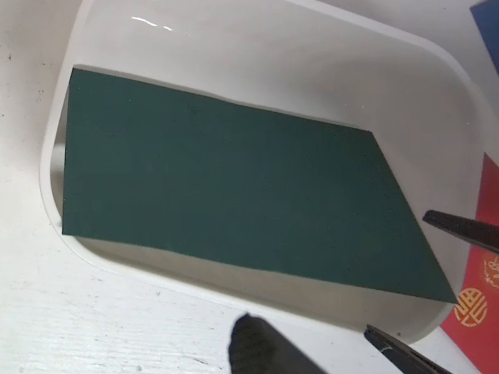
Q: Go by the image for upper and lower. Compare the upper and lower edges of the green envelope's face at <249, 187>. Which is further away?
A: The upper edge
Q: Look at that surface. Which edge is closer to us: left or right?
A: The left edge
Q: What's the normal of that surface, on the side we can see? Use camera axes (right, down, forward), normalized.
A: x=0.52, y=-0.52, z=-0.68
